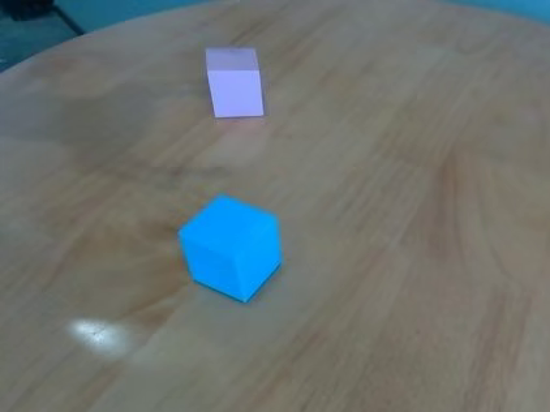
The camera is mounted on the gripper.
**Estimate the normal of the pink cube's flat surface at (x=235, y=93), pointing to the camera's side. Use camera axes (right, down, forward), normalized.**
x=0.08, y=0.65, z=-0.76

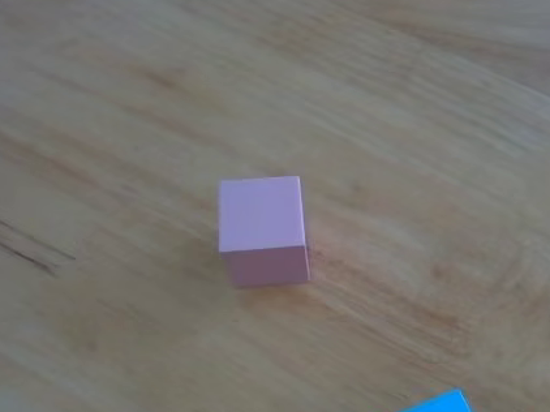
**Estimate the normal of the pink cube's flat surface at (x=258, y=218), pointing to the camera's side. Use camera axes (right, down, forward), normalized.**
x=-0.13, y=-0.54, z=-0.83

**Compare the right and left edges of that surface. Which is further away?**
the left edge

